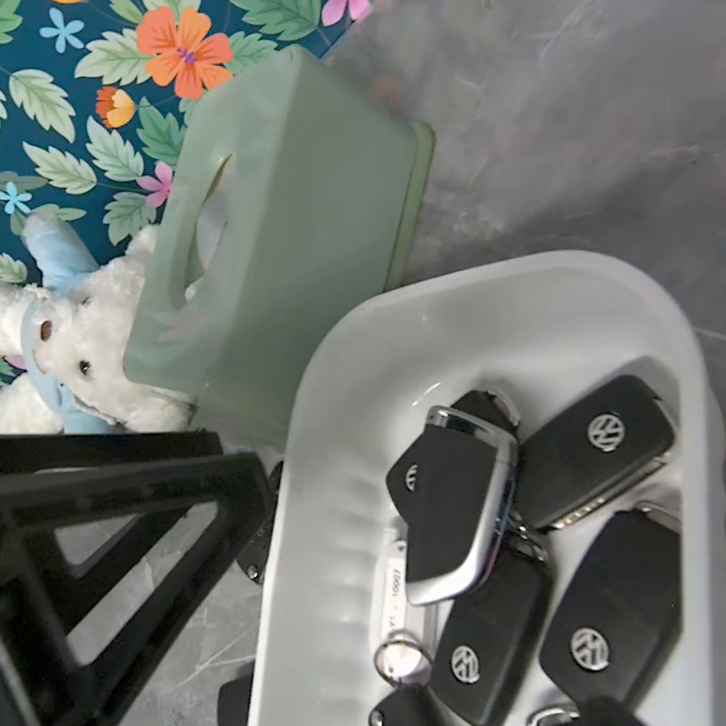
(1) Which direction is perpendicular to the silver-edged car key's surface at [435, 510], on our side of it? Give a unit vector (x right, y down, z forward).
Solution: (-0.63, -0.37, -0.68)
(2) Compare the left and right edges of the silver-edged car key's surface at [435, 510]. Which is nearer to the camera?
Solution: Right.
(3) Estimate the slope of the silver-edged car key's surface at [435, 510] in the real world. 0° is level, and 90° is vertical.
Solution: 4°.
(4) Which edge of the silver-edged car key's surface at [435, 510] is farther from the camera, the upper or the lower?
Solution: Upper.
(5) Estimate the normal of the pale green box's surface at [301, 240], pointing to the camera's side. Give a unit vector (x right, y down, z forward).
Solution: (0.66, 0.16, -0.73)
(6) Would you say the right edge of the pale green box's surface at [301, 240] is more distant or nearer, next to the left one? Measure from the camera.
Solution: More distant.
